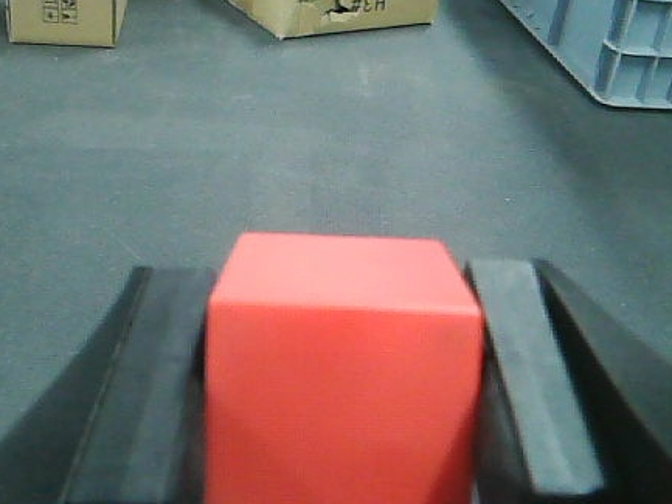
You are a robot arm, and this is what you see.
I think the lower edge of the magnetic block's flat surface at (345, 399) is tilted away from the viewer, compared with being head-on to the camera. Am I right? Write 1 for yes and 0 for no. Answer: 1
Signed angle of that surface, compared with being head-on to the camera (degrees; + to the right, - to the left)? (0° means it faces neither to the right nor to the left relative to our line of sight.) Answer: 3
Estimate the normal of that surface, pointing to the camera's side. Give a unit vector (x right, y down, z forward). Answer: (0.03, 0.35, -0.94)
